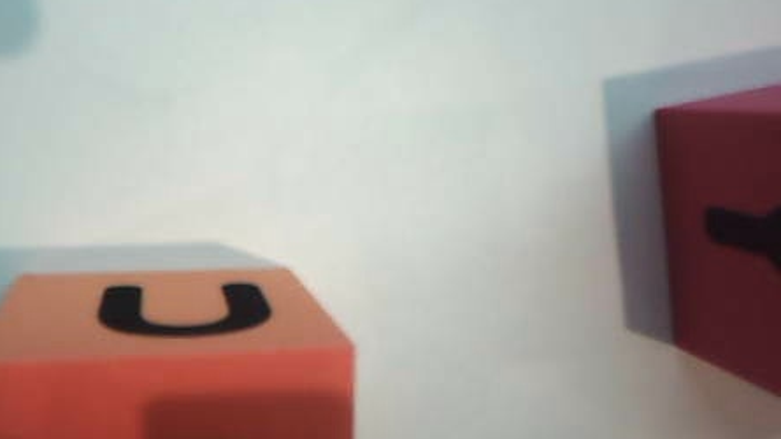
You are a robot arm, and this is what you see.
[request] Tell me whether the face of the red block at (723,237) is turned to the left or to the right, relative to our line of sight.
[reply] left
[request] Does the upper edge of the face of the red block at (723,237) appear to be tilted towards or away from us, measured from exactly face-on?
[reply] towards
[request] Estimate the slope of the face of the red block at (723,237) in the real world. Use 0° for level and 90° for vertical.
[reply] 88 degrees
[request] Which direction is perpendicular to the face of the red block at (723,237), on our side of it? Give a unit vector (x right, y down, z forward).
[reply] (-0.95, 0.16, -0.25)
